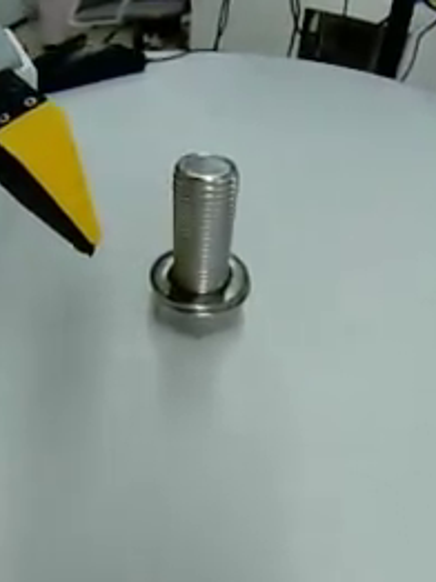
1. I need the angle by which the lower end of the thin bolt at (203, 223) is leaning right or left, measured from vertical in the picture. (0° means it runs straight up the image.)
1 degree left
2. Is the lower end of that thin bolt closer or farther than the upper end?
farther
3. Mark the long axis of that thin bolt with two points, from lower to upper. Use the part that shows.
(202, 294) and (204, 154)
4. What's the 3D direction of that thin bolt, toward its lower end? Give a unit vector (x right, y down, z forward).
x=-0.04, y=0.72, z=0.70
